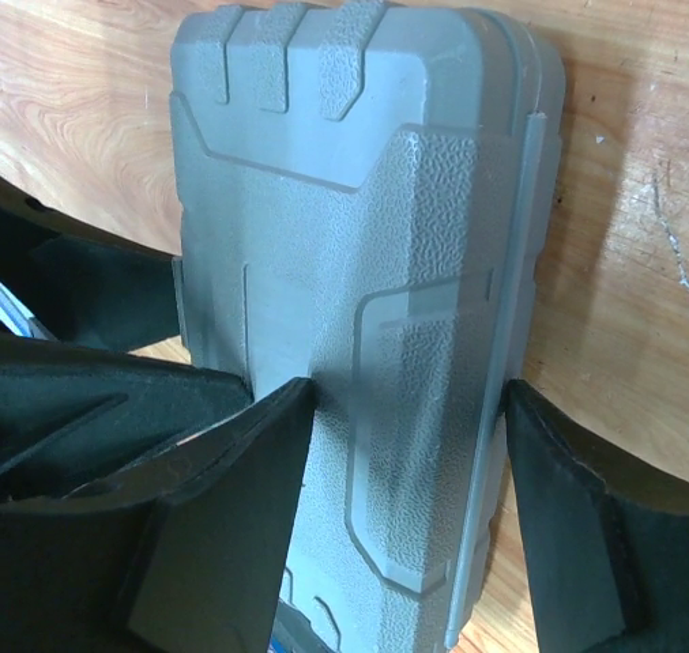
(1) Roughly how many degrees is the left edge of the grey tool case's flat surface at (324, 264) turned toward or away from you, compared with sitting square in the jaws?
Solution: 41° away from me
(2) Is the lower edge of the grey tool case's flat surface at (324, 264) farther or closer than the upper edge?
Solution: Farther
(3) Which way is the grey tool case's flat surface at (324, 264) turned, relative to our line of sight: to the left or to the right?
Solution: To the left
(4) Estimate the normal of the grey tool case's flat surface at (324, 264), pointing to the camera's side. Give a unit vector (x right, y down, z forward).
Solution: x=-0.76, y=0.24, z=-0.60
